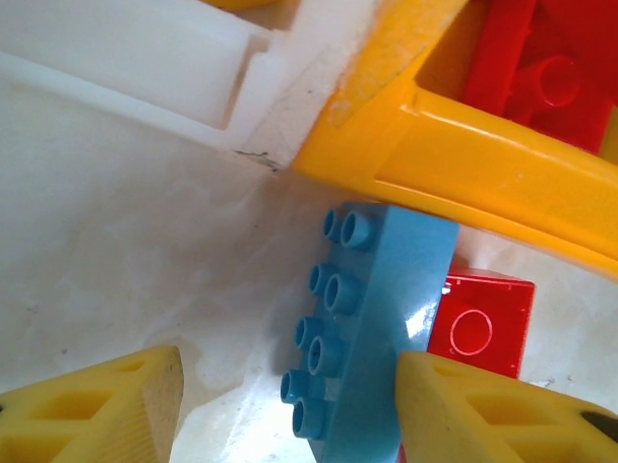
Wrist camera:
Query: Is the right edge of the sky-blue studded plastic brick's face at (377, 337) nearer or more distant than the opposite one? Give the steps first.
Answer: Normal (right, down, forward): x=0.21, y=0.09, z=-0.97
Result: more distant
